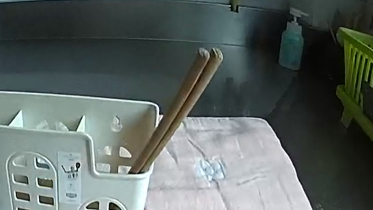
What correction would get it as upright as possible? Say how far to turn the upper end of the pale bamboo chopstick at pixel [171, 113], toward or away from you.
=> turn it 22° away from me
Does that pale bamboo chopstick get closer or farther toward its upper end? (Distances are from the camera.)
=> closer
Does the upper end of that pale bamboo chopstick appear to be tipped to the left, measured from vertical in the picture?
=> nope
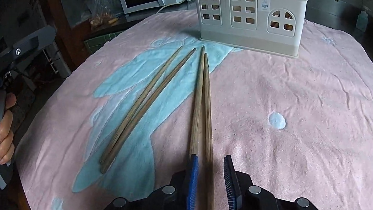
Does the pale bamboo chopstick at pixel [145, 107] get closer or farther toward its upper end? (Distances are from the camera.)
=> farther
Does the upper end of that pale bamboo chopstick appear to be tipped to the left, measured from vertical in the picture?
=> nope
